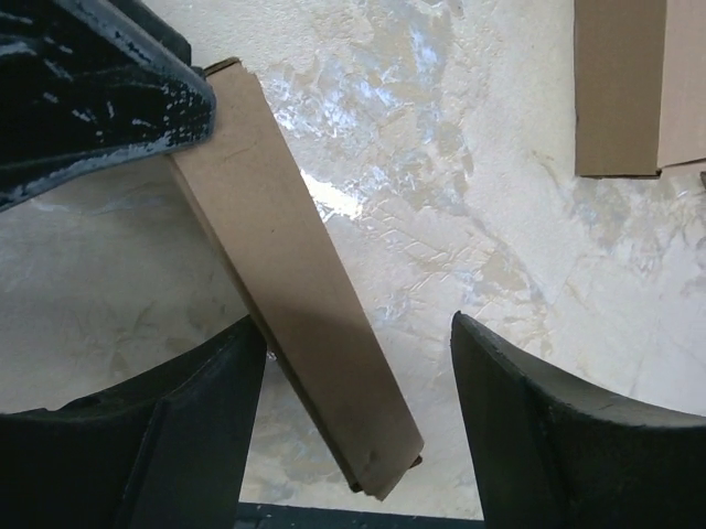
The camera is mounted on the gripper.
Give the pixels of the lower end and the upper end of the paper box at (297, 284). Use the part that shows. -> (394, 493) and (199, 68)
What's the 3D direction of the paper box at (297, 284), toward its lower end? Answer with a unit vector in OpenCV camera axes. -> (0.35, 0.88, 0.34)
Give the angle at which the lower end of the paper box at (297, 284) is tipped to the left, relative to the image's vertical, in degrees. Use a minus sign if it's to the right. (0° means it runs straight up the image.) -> -25
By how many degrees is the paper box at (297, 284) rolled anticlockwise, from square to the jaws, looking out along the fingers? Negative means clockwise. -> 22
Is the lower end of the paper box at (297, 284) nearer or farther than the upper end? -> farther
